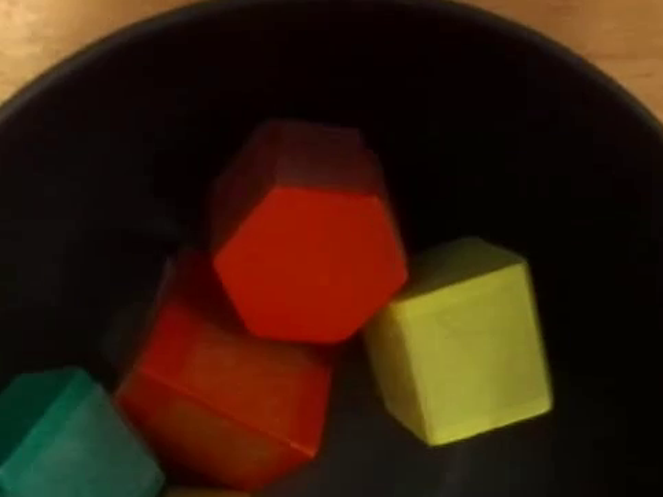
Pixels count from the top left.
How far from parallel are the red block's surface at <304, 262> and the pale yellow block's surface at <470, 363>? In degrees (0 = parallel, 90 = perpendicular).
34 degrees
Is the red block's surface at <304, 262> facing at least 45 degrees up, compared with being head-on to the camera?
no
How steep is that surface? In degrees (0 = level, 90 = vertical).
26 degrees
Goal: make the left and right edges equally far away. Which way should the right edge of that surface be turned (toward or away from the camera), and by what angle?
turn it 6 degrees toward the camera
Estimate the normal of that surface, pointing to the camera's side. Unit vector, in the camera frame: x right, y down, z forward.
x=0.11, y=0.51, z=-0.85
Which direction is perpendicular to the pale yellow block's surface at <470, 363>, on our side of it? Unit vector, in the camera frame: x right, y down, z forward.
x=-0.02, y=-0.03, z=-1.00
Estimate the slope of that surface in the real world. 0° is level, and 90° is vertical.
13 degrees
